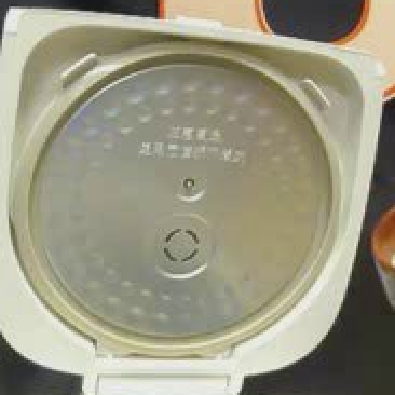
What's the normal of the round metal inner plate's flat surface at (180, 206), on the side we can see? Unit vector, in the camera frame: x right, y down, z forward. (0.31, 0.22, -0.92)
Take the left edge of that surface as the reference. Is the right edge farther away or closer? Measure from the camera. Farther away.
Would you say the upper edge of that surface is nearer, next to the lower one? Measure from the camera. Yes.
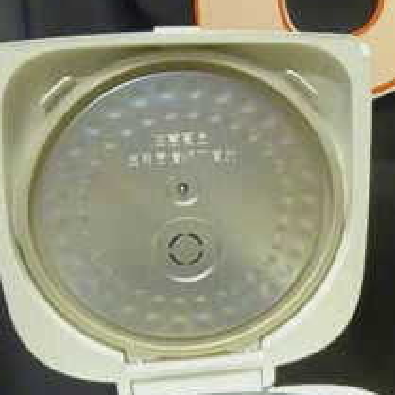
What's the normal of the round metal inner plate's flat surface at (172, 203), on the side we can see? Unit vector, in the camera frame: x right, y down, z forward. (0.15, 0.20, -0.97)
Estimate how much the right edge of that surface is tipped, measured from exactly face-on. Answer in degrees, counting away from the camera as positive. 6
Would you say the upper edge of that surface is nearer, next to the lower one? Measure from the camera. Yes.
